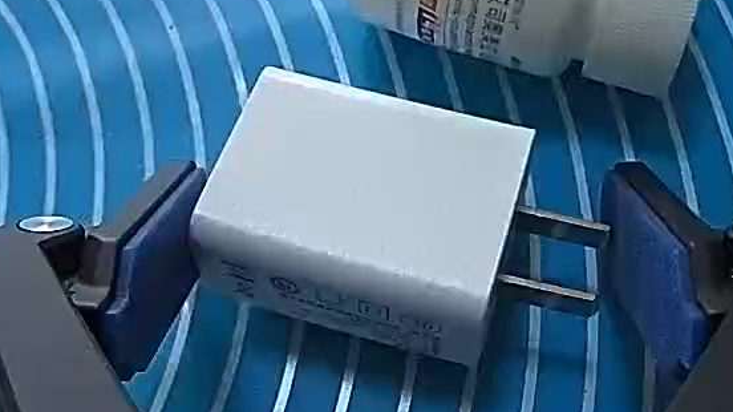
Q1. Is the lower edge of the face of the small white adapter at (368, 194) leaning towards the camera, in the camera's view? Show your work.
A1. Normal (right, down, forward): x=-0.01, y=-0.43, z=-0.90
Result: yes

